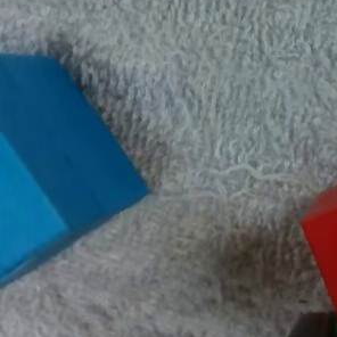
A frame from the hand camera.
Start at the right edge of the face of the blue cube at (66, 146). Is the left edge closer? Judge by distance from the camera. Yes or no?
yes
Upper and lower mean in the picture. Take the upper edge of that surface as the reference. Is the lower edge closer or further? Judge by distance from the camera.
closer
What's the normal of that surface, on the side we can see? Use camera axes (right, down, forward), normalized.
x=0.77, y=-0.50, z=-0.39
